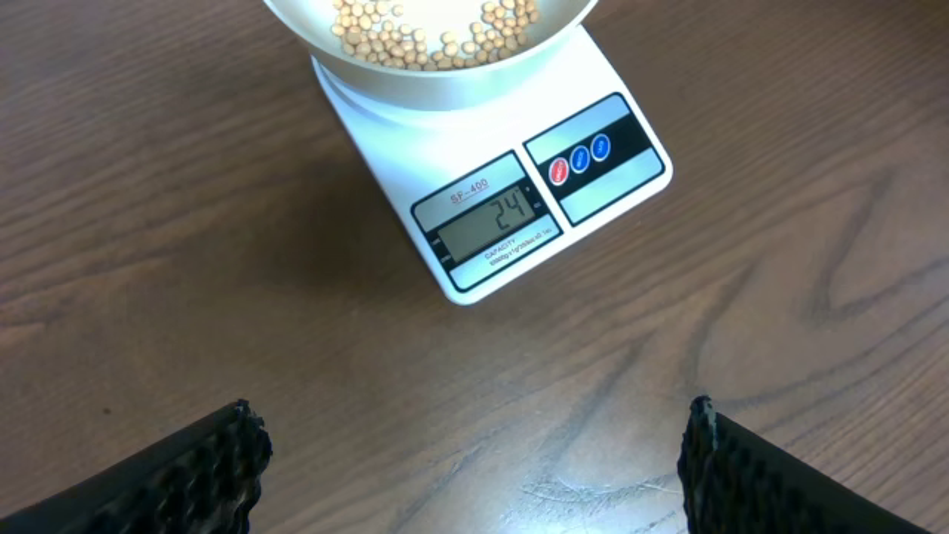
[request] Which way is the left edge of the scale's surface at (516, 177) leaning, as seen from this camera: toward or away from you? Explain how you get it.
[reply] Normal (right, down, forward): [0.08, -0.11, -0.99]
Result: toward
